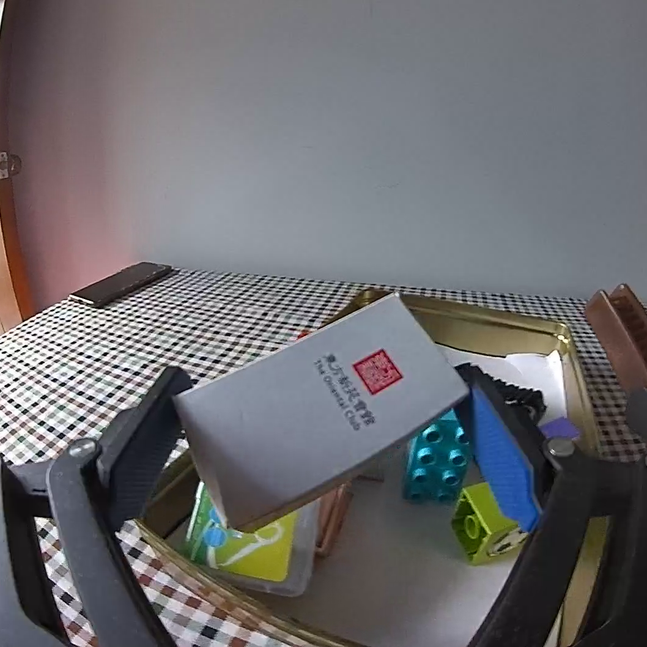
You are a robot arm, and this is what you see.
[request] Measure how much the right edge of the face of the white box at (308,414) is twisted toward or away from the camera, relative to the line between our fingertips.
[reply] toward by 1 deg
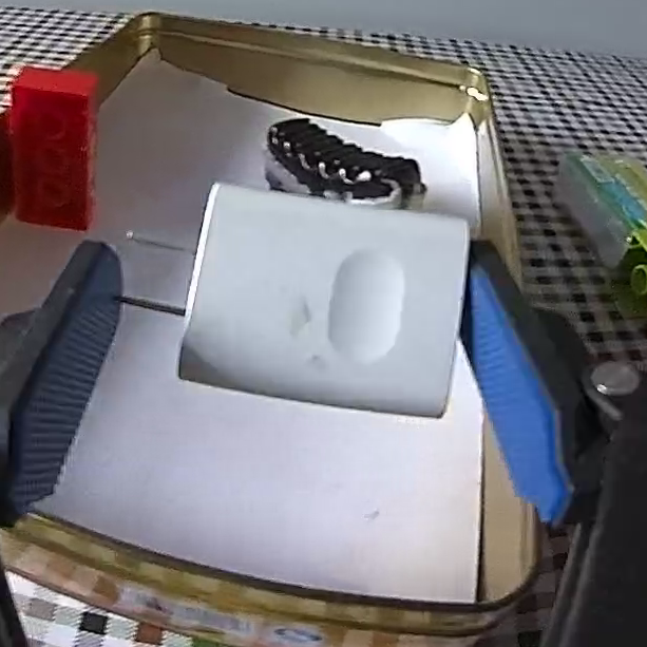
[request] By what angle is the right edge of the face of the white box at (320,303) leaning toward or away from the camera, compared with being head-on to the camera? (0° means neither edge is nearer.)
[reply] away by 2 deg
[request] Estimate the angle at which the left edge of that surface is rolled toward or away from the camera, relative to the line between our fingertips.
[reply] away by 2 deg
